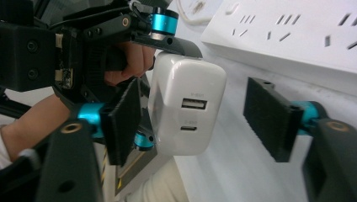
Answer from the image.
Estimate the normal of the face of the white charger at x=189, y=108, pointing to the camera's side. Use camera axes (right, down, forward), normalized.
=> [0.12, 0.33, -0.94]
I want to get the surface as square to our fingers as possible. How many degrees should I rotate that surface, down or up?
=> Turn it 1° up
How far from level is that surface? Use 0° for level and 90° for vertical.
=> 74°
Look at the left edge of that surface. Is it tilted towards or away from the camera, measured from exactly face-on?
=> Towards
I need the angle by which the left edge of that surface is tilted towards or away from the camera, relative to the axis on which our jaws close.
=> 6° towards
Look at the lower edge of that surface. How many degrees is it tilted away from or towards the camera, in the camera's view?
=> 22° away
